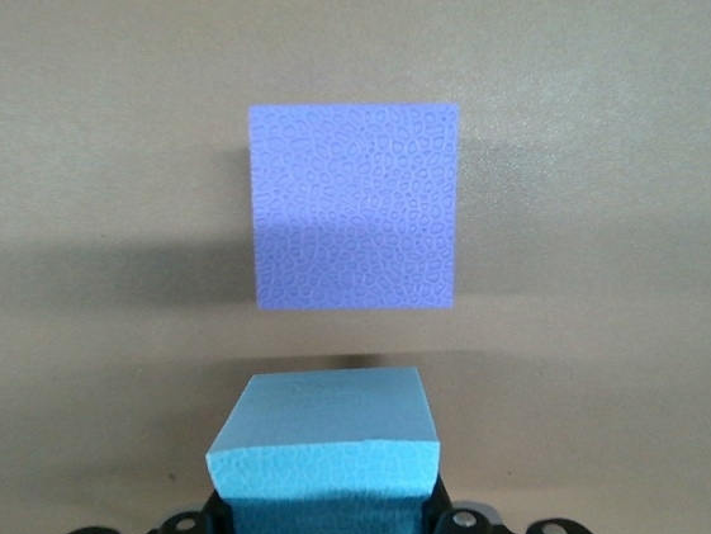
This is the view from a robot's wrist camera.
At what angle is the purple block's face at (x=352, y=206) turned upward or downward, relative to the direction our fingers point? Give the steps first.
Normal (right, down, forward): x=-0.01, y=0.12, z=-0.99
Fingers: x=0.02, y=-0.04, z=1.00
Result: Down by 5 degrees.
